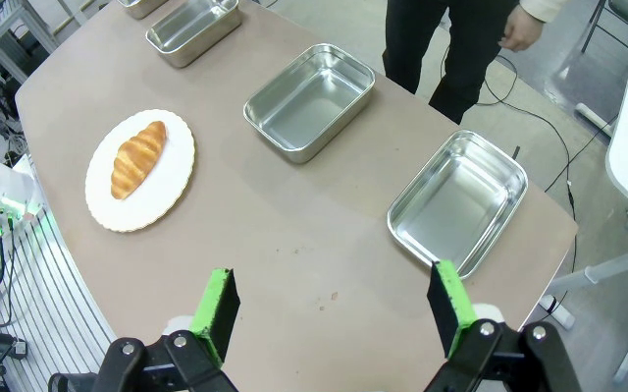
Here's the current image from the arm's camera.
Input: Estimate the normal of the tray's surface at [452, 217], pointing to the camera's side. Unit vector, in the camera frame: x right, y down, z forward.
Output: [-0.11, -0.35, -0.93]
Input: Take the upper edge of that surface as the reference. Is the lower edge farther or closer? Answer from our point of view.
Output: Closer
